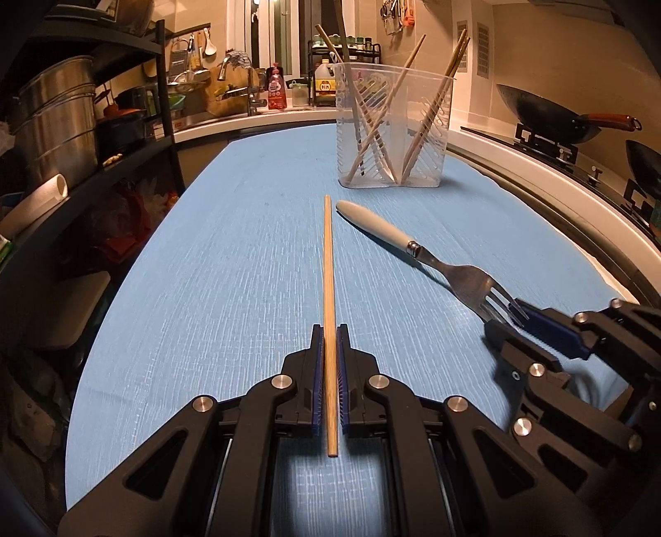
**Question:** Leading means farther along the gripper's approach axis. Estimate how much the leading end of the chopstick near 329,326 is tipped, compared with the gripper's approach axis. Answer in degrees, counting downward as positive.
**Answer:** -23

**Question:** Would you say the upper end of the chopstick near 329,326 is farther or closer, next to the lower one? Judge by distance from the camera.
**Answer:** Farther.

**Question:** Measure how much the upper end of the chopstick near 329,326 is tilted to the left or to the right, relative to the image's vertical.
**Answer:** 1 degree left.

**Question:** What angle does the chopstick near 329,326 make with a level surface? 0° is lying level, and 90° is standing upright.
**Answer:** 1 degree.

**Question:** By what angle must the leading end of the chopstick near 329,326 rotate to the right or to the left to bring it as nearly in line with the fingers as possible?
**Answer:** Turn it 1 degree right.

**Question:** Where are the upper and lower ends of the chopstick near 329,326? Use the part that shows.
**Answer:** 327,194 and 332,456

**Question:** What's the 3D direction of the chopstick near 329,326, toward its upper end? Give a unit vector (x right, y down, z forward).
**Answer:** x=-0.02, y=-0.62, z=0.79

